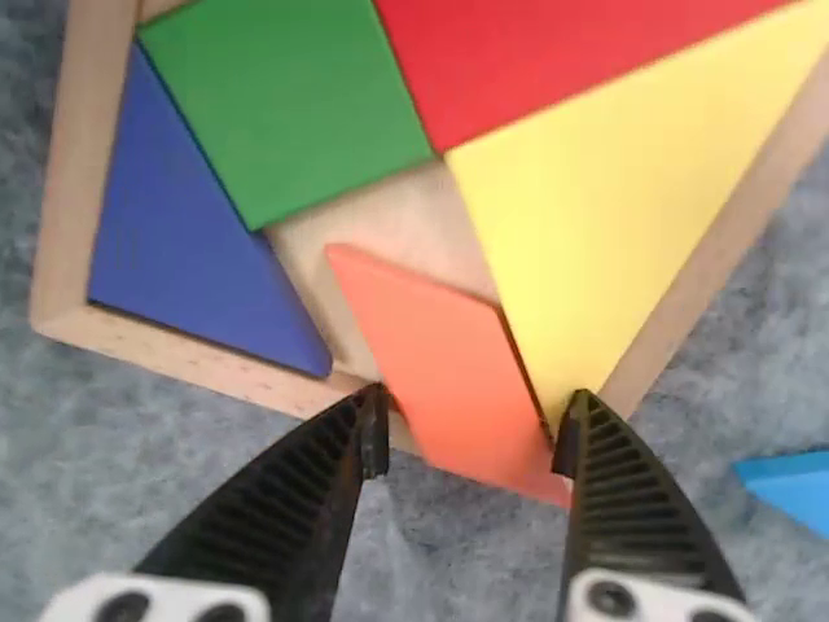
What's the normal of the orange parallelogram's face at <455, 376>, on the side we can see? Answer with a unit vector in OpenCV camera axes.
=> x=-0.03, y=0.43, z=-0.90
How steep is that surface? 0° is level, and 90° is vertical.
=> 2°
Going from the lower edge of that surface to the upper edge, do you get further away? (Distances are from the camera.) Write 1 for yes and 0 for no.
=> 0
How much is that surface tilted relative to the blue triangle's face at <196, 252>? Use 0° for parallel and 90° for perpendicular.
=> 2°
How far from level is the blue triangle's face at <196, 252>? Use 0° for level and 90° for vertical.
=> 2°
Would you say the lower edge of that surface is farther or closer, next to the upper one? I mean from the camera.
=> farther
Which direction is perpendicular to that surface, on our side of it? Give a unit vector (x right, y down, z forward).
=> x=-0.04, y=0.40, z=-0.92
